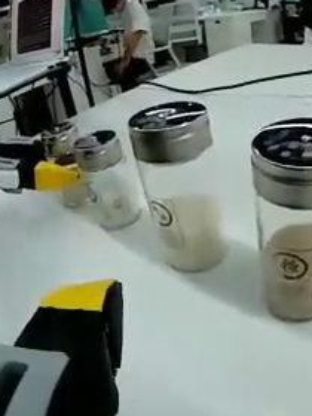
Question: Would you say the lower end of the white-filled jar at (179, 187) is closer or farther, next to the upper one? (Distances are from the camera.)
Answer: Farther.

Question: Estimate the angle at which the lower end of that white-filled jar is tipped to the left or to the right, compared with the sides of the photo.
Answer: 15 deg right.

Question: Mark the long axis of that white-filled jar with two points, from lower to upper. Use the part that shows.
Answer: (203, 270) and (159, 104)

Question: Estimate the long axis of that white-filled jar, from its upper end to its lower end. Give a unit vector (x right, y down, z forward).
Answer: x=0.26, y=0.80, z=0.54

